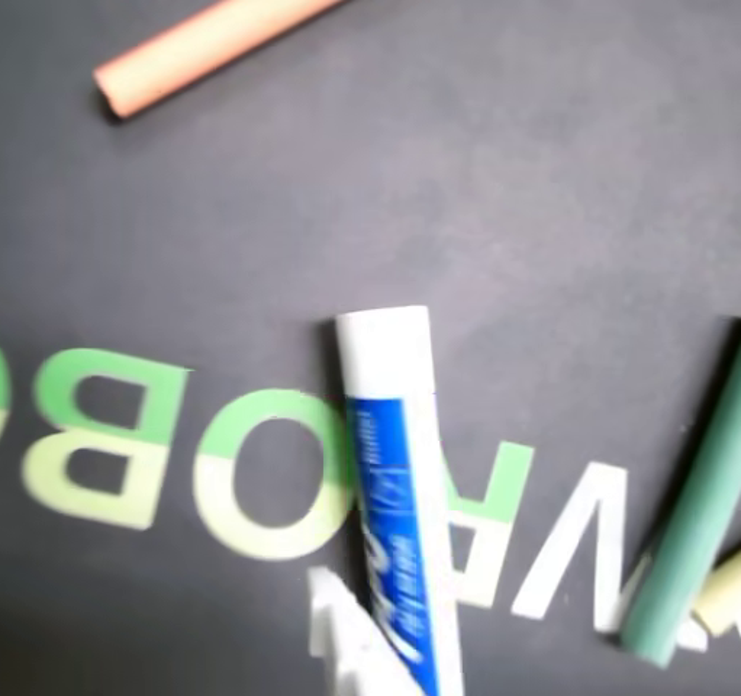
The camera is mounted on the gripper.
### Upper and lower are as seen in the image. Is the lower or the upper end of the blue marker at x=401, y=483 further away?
Lower.

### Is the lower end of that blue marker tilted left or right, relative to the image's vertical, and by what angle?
6° right.

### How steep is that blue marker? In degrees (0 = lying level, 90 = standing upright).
1°.

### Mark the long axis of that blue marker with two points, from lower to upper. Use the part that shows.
x=425, y=695 and x=381, y=308

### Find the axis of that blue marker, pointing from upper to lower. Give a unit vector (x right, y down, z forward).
(0.11, 0.99, 0.11)

